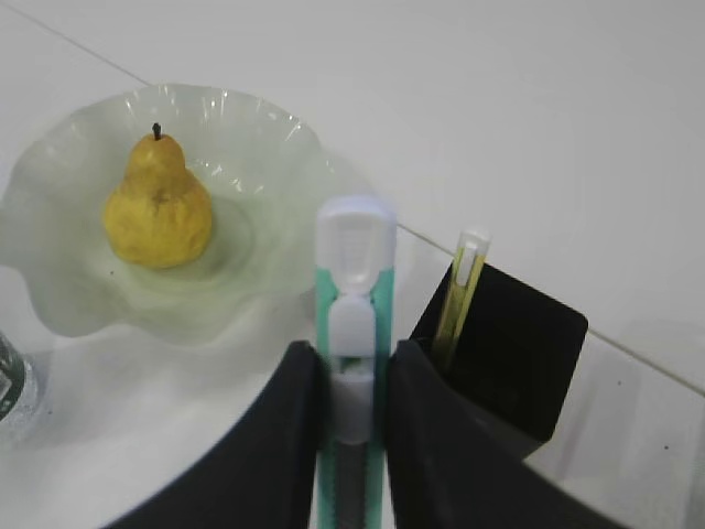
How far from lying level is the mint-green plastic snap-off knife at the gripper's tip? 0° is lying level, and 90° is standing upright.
44°
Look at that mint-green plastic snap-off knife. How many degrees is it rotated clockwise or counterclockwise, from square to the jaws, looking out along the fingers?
0°
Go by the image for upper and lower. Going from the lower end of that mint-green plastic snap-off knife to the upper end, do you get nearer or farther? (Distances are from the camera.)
Nearer
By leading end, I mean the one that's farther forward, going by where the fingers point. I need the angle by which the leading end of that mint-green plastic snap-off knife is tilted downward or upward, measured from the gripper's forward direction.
73° up
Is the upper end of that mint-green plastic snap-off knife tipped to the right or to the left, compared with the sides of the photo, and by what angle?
0°
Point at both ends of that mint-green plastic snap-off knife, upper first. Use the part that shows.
(355, 196) and (353, 528)
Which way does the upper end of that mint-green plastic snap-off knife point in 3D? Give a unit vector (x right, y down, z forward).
(0.01, -0.99, -0.17)
